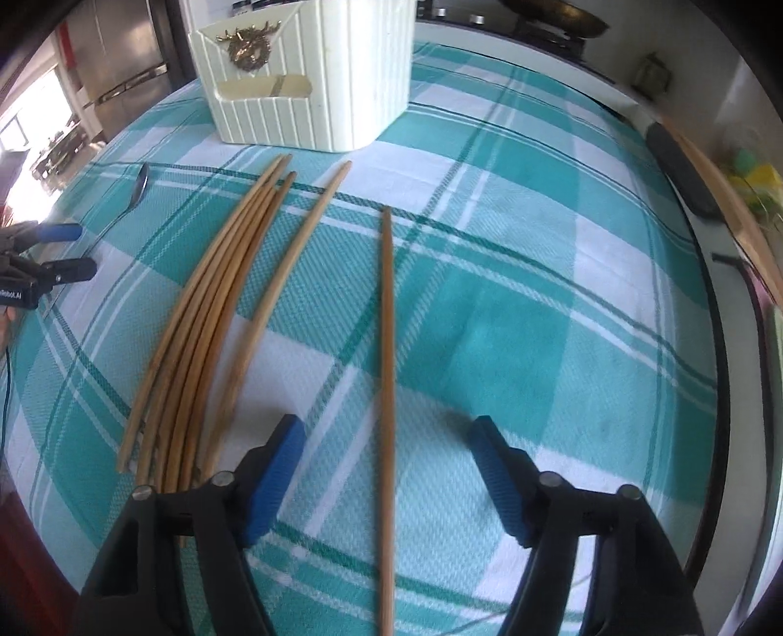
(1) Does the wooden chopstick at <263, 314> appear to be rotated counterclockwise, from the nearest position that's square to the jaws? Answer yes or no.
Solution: no
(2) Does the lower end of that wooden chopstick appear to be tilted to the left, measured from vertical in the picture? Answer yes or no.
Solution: yes
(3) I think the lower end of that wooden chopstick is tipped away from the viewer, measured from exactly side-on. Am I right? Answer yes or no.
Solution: no
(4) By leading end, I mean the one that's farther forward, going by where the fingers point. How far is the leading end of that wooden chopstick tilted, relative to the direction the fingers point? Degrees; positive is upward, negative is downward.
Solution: 53
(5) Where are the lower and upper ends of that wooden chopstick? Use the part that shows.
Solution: <204, 480> and <348, 160>
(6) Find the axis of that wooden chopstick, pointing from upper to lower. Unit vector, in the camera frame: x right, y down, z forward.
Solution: x=-0.26, y=0.87, z=-0.43
